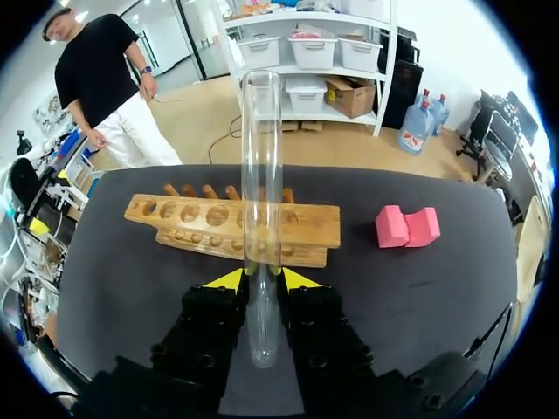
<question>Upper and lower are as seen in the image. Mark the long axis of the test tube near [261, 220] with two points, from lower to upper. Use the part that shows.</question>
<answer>[265, 367] and [261, 71]</answer>
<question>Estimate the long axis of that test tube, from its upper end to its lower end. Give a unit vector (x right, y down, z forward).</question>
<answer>[0.00, 1.00, 0.07]</answer>
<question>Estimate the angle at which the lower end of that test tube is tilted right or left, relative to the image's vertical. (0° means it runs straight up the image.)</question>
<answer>right by 1 degree</answer>
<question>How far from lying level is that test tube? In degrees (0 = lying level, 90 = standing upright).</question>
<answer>33 degrees</answer>
